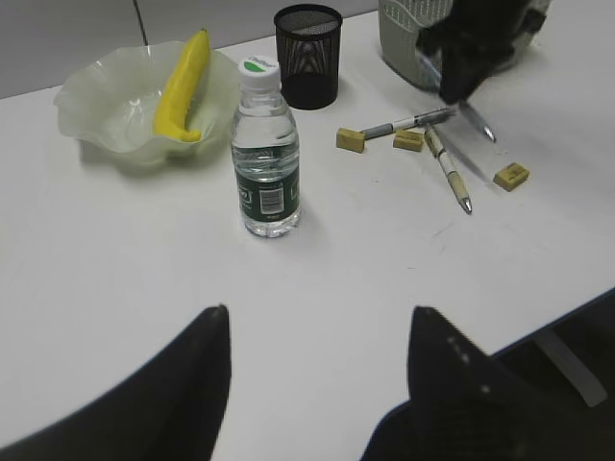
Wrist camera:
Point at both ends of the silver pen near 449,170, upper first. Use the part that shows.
426,127 and 472,213

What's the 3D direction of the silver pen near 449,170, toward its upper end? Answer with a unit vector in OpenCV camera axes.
x=-0.16, y=-0.76, z=0.63

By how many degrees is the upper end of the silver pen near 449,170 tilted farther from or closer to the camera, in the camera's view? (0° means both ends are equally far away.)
Farther by 41°

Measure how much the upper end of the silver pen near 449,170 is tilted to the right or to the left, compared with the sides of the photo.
Left by 28°

